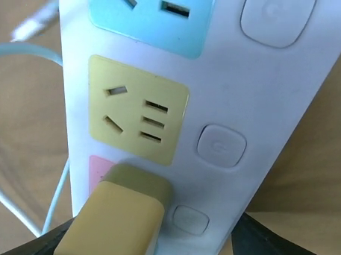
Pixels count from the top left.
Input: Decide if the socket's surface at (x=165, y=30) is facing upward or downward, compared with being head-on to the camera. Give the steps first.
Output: Normal (right, down, forward): x=-0.27, y=0.50, z=-0.82
Result: Down.
